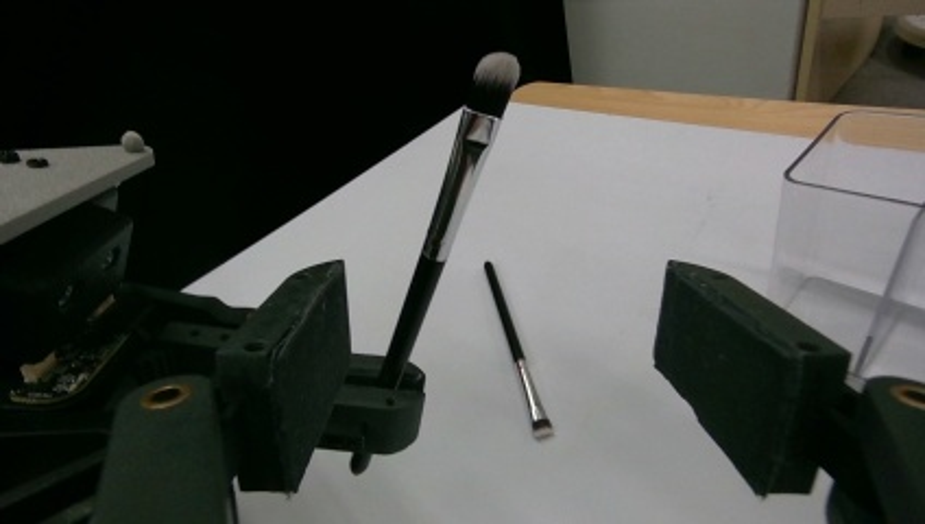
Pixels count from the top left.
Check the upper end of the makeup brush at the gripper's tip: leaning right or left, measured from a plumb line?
right
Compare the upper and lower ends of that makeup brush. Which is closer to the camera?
upper
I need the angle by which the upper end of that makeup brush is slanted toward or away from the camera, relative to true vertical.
2° toward
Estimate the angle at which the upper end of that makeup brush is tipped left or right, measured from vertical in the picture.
20° right
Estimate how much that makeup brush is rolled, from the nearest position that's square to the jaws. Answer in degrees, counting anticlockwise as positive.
-19
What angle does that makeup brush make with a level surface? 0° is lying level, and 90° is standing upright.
53°
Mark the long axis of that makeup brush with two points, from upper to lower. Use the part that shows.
<505, 52> and <386, 387>
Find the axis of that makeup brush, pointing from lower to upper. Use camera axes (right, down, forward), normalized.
[0.32, -0.82, -0.48]
